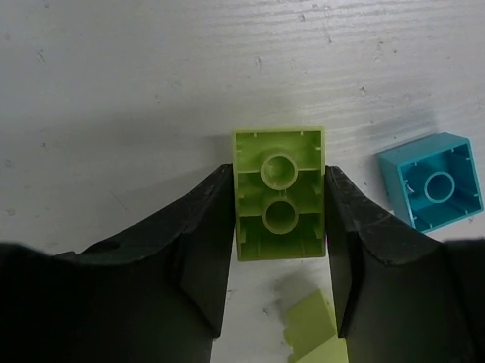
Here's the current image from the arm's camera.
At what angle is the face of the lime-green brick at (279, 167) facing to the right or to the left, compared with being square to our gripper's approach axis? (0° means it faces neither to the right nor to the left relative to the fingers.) To the right by 5 degrees.
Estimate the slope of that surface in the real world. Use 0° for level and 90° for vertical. 5 degrees.
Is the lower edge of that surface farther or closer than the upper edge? Farther.
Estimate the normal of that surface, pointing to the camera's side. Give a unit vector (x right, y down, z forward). (-0.07, 0.25, -0.97)
